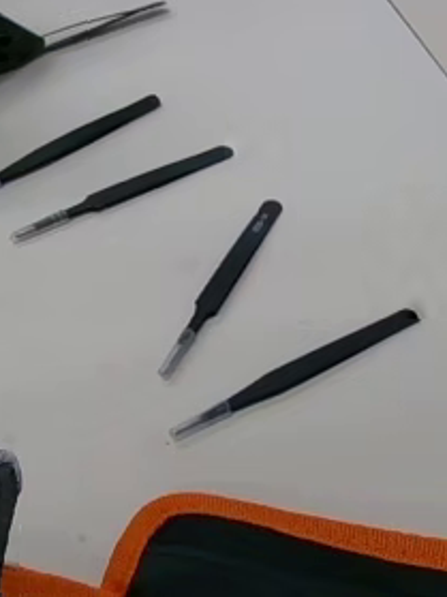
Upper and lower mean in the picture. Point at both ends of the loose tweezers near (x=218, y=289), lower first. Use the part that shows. (x=162, y=377) and (x=275, y=200)
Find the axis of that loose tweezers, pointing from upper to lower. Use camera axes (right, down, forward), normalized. x=-0.43, y=0.67, z=-0.61
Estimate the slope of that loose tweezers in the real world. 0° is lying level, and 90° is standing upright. 3°.
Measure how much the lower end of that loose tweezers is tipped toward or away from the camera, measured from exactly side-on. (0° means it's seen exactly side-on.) Toward by 38°.
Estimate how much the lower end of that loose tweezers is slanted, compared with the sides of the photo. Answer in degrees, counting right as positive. -33
